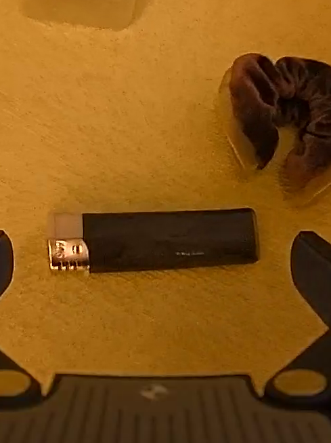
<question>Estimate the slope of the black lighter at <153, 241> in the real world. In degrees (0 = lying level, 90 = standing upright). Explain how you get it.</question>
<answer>Ends: right <257, 236>; left <48, 244>
Axis, left to right (right, down, forward): [0.98, -0.03, 0.19]
Up: [0.16, -0.29, -0.95]
Result: 1°</answer>
